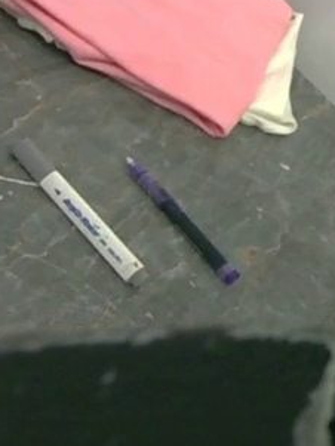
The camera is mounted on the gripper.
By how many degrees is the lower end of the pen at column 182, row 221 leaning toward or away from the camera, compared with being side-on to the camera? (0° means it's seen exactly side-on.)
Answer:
22° toward the camera
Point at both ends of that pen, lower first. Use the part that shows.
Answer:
column 234, row 281 and column 126, row 158
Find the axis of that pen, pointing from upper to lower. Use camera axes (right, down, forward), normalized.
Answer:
(0.58, 0.73, -0.37)
